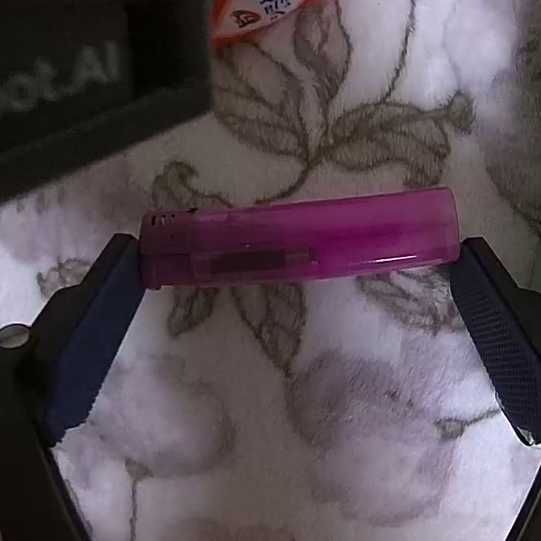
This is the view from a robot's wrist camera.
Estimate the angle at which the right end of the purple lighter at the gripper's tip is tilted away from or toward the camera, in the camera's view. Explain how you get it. Ends: right [458, 224]; left [139, 251]
Axis, left to right (right, down, forward): x=0.99, y=-0.07, z=-0.11
Result: toward by 3 degrees
